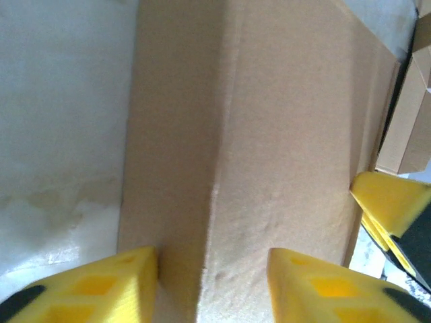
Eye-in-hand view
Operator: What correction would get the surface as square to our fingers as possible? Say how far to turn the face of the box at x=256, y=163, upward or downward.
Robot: turn it down by 12 degrees
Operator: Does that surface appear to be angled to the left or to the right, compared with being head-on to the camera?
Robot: right
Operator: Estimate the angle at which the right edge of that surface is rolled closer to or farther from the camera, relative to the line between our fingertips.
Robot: farther by 44 degrees
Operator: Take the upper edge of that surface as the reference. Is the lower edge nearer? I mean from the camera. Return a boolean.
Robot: false
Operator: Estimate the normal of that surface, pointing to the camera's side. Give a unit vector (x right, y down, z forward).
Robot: [0.70, 0.17, -0.70]
